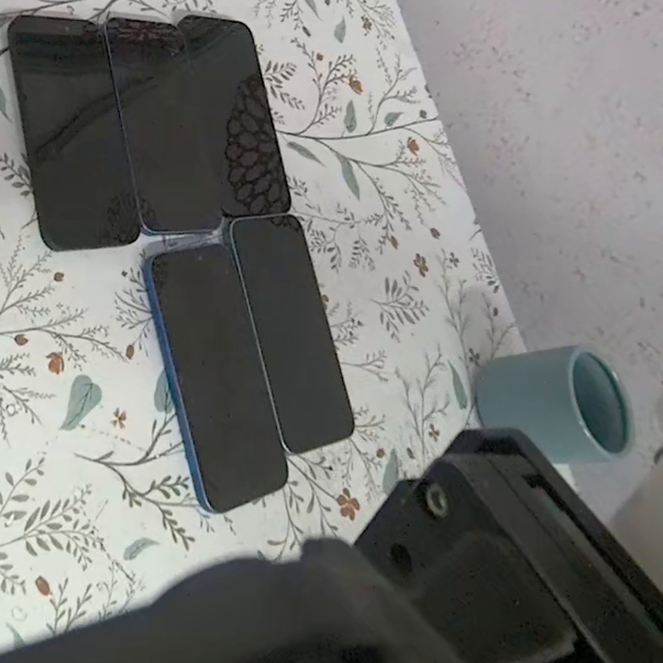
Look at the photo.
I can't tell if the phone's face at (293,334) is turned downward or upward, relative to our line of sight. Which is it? Upward
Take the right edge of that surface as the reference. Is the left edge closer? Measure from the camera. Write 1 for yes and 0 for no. 1
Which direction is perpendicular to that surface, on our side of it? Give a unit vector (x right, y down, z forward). x=0.73, y=-0.17, z=-0.66
